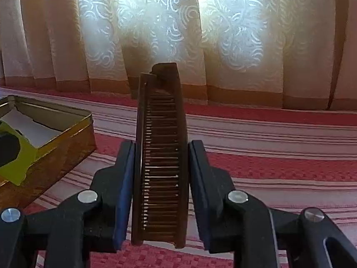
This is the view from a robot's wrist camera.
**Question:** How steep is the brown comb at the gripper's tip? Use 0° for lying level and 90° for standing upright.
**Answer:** 35 degrees

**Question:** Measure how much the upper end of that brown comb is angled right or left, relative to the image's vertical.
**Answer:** 1 degree left

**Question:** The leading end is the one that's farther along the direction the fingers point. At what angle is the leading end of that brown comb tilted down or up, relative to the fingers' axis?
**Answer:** 37 degrees up

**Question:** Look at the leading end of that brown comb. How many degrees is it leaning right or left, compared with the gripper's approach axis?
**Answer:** 1 degree left

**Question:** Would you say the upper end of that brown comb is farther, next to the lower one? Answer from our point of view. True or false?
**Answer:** True

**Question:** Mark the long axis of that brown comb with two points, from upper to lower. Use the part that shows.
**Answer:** (159, 63) and (162, 248)

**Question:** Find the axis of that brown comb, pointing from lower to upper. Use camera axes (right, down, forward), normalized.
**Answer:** (-0.06, -0.89, 0.45)

